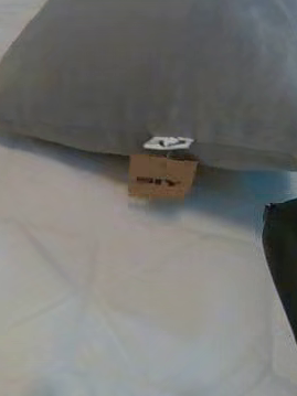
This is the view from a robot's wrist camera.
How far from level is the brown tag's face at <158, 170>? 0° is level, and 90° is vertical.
88°
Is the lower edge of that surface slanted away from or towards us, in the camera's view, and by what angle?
away by 45°
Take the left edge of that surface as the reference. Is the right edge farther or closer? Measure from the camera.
closer
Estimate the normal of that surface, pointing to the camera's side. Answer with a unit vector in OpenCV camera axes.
x=-0.18, y=0.74, z=-0.65
